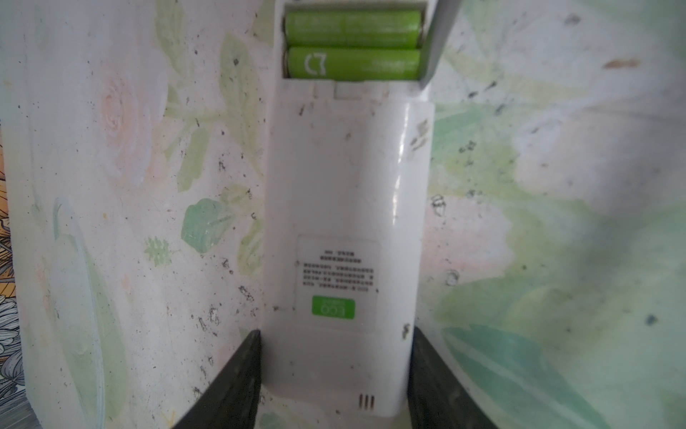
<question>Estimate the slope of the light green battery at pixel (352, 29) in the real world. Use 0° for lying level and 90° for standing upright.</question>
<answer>18°</answer>
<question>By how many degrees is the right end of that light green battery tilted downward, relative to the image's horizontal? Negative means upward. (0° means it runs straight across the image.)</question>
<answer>2</answer>
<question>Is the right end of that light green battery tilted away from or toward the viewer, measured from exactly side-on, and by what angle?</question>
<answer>7° toward the viewer</answer>
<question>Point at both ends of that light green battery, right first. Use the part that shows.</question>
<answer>(420, 32) and (284, 27)</answer>
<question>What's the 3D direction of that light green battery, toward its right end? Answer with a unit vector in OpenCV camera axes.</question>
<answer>[0.99, 0.12, -0.10]</answer>
